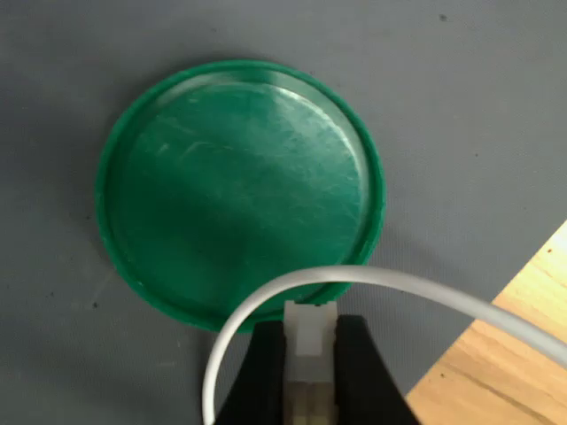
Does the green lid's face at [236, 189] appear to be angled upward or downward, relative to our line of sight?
Down
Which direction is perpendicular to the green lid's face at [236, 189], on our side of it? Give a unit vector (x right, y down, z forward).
(0.05, 0.35, -0.93)
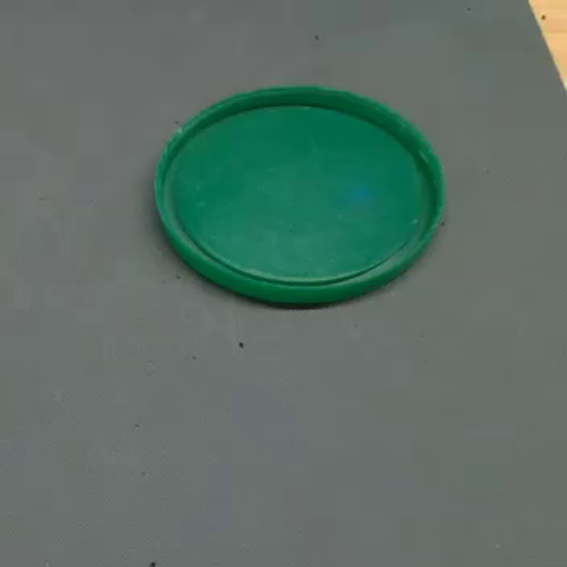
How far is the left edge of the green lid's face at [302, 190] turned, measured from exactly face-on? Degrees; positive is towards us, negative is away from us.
6
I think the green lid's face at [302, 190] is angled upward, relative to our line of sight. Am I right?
Yes
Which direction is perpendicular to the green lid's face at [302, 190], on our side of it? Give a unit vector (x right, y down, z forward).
(0.06, -0.65, -0.75)
